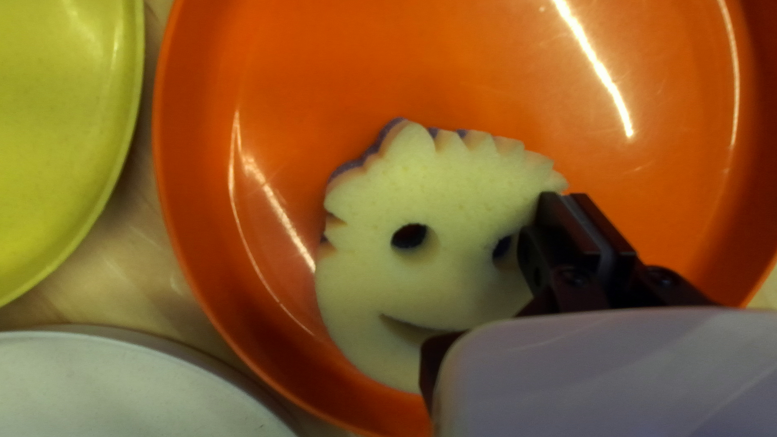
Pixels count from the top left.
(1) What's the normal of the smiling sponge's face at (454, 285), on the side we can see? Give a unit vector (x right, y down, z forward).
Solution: x=0.03, y=0.32, z=-0.95
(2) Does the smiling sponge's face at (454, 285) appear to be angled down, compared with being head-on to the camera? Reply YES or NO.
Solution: YES
